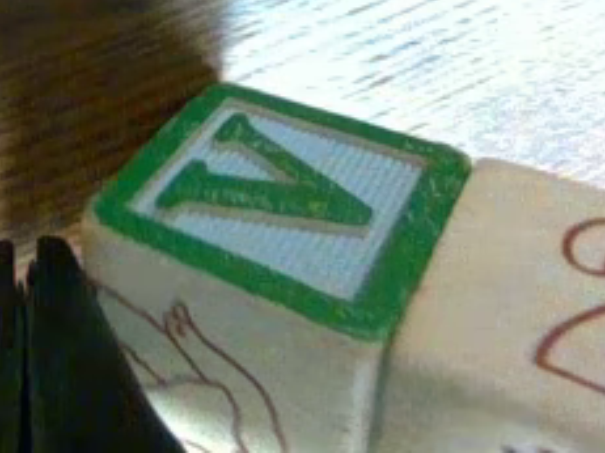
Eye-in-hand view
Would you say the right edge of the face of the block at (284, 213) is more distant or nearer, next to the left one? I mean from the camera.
More distant
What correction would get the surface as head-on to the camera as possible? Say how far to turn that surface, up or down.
Turn it 45 deg down
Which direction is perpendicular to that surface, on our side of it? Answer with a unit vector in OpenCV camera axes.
(0.11, -0.70, -0.71)
